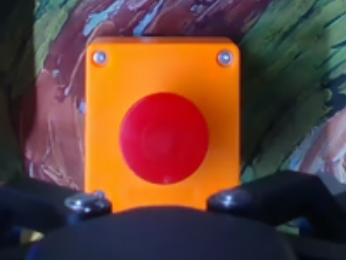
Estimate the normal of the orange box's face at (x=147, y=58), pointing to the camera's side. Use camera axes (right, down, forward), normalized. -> [0.01, 0.19, -0.98]
